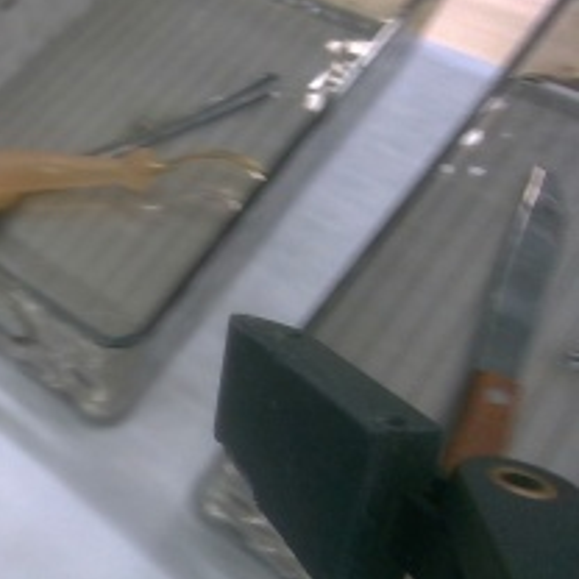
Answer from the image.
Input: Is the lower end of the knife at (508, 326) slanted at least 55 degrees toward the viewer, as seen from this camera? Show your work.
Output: Ends: lower (469, 475); upper (550, 168)
Axis, upper to lower (right, down, forward): [-0.30, 0.73, -0.62]
Result: Nope
